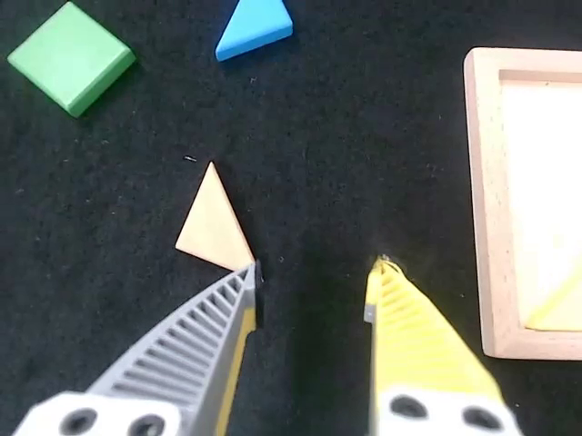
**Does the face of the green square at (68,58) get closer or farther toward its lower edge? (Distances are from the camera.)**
Closer.

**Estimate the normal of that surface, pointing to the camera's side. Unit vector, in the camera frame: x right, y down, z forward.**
x=0.04, y=-0.17, z=-0.98

